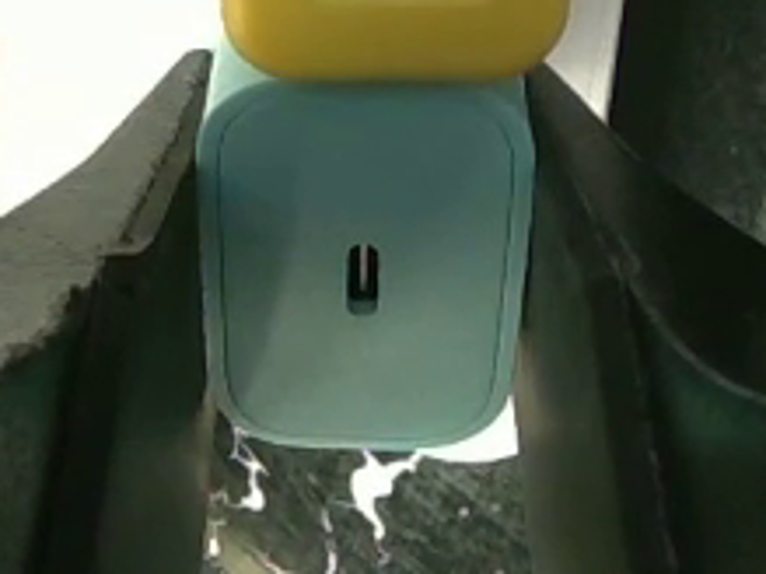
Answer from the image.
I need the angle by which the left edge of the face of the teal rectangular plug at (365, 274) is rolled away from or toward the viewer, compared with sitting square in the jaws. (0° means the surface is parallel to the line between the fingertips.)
1 degree away
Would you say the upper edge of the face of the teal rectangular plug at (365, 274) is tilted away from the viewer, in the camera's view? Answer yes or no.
No
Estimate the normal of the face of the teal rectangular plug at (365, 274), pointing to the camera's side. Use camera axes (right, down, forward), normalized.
(-0.01, 0.61, -0.79)
